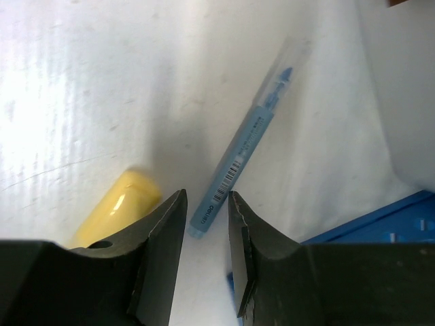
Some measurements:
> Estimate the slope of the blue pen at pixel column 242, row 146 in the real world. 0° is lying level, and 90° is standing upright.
0 deg.
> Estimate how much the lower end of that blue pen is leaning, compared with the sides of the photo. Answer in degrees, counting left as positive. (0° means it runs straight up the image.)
28
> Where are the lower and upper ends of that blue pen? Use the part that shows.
column 193, row 236 and column 294, row 49
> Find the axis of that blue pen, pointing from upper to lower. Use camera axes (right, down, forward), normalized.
[-0.47, 0.88, 0.08]
